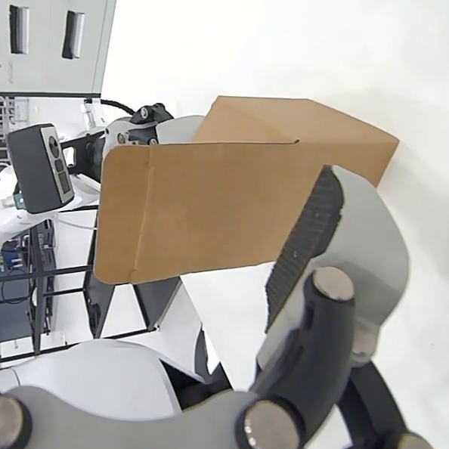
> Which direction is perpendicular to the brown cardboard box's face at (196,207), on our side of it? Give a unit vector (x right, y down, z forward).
[0.45, 0.57, -0.68]
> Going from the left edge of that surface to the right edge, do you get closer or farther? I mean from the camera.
farther
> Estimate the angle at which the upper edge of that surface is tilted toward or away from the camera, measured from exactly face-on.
36 deg toward the camera
